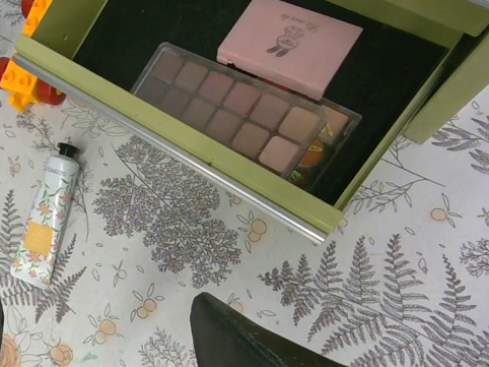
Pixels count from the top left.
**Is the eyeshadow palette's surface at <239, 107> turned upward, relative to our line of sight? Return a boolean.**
True

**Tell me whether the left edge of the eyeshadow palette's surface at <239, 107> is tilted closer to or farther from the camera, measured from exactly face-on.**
Farther from the camera

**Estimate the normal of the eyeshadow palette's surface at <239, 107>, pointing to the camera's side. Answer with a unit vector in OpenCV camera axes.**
x=-0.17, y=-0.28, z=-0.94

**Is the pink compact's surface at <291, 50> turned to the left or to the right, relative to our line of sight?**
To the right

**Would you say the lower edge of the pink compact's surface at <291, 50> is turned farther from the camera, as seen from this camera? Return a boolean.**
False

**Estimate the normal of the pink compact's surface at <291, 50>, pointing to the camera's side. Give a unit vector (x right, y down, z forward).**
x=0.08, y=-0.41, z=-0.91

